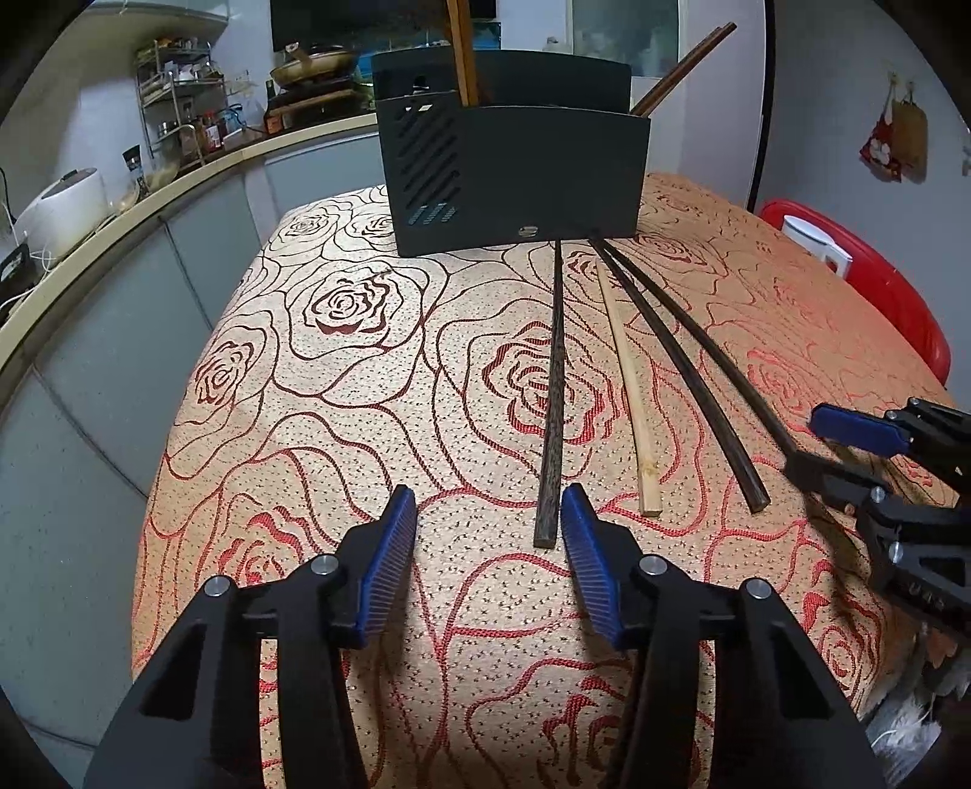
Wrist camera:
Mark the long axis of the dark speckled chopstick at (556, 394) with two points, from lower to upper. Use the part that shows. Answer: (545, 548) and (558, 240)
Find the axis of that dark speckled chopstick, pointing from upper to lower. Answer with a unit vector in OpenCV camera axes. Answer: x=-0.16, y=0.70, z=-0.69
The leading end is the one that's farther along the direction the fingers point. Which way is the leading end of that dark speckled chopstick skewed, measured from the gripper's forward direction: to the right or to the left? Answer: To the right.
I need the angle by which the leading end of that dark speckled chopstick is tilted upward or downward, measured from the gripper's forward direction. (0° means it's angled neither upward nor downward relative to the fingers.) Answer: 32 deg upward.
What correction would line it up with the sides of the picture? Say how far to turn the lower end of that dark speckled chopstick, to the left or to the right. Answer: Turn it 2 deg to the right.
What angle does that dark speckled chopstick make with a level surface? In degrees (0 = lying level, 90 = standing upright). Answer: 1 deg.
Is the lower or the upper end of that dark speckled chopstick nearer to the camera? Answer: The lower end.
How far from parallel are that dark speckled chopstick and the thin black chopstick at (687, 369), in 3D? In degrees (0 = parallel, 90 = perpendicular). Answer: 15 deg.
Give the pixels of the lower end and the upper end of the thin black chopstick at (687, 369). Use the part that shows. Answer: (762, 510) and (591, 240)
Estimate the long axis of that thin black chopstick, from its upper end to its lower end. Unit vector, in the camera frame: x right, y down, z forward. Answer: x=0.10, y=0.71, z=-0.69
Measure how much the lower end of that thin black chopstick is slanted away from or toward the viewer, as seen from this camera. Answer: 44 deg toward the viewer.
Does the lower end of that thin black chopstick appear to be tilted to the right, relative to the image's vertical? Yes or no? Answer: Yes.
